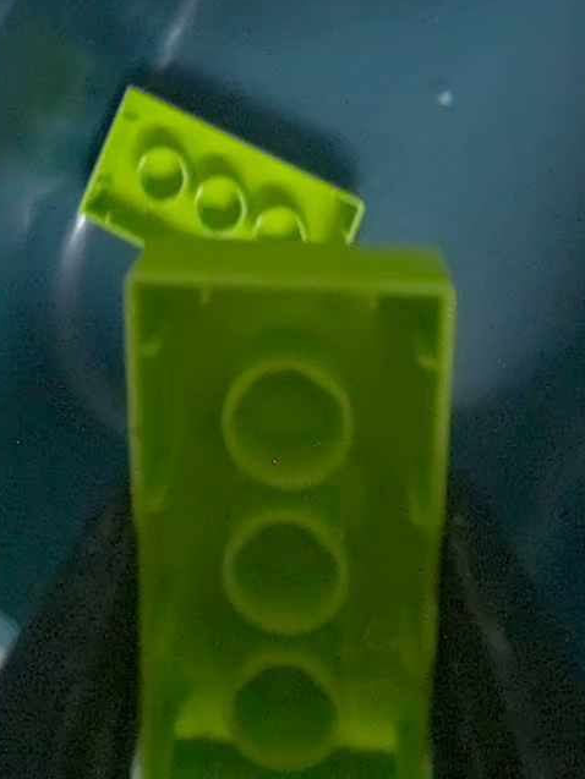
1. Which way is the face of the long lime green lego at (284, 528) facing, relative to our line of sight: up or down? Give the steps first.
Normal (right, down, forward): (-0.02, 0.40, -0.92)
Result: down
